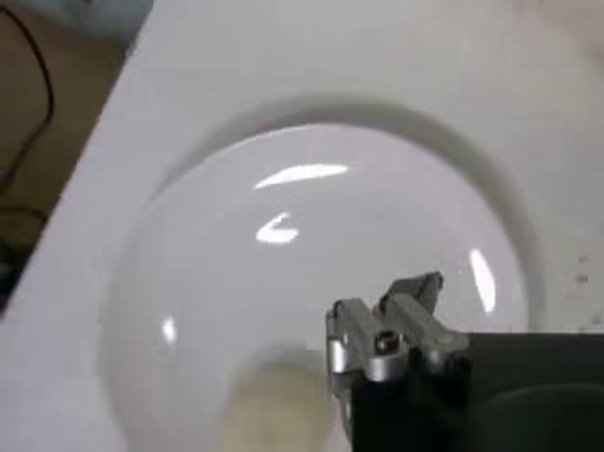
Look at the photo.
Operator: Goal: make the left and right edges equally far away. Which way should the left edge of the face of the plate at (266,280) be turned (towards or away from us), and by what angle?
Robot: Turn it towards us by 13°
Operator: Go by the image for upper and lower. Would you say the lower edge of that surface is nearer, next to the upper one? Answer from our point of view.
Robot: No
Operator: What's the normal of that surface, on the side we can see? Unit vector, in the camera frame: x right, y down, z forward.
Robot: (-0.17, 0.19, -0.97)
